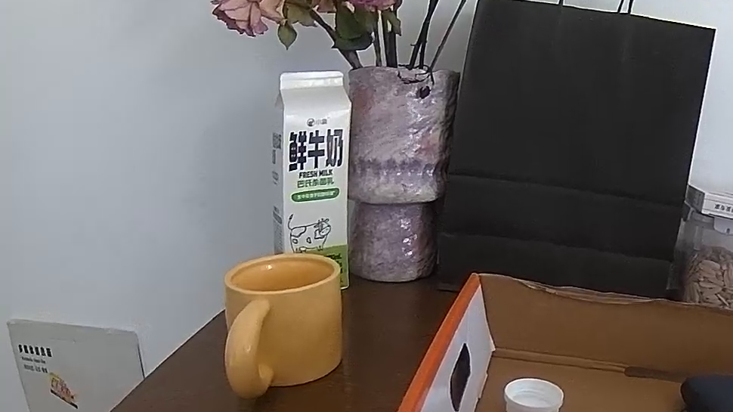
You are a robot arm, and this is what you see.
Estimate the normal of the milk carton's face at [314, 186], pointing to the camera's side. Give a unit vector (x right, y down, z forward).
x=0.32, y=0.17, z=-0.93
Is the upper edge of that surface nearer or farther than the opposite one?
nearer
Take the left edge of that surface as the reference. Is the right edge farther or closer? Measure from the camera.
farther
